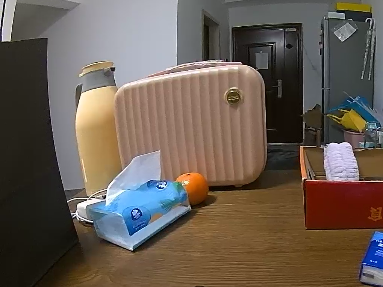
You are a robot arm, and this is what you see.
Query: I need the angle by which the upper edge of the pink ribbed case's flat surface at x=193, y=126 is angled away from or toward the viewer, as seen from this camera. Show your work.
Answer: Normal (right, down, forward): (-0.30, 0.18, -0.94)
Result: toward by 7°
